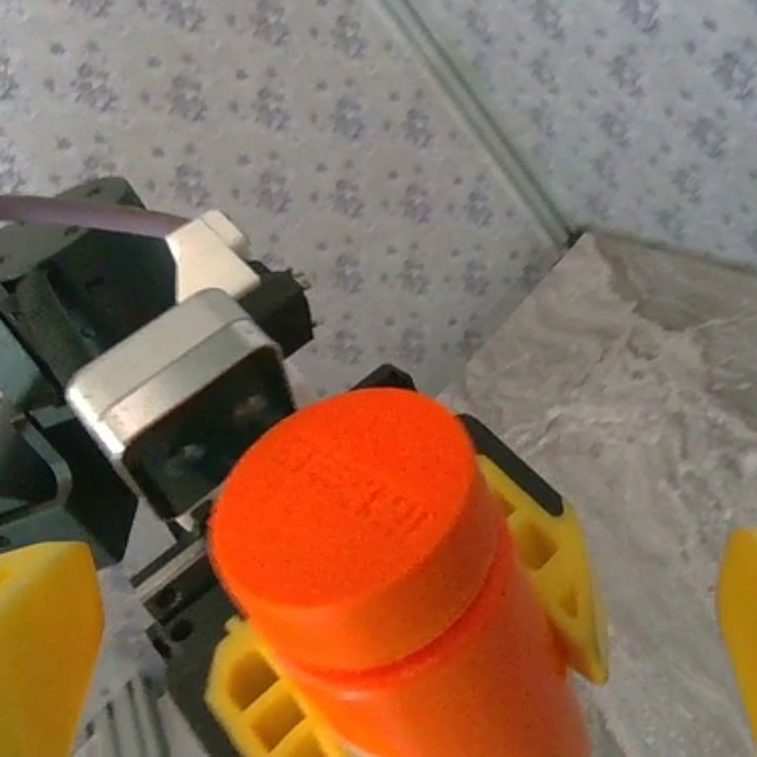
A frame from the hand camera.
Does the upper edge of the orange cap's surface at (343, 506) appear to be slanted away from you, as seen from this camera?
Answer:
Yes.
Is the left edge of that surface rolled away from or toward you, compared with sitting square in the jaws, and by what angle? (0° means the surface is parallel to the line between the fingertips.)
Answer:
14° away from me.
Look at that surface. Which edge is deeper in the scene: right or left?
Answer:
The left edge.
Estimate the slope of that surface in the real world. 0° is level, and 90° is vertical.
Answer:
21°.
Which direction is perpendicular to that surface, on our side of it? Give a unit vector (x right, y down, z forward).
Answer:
[-0.28, -0.66, -0.70]
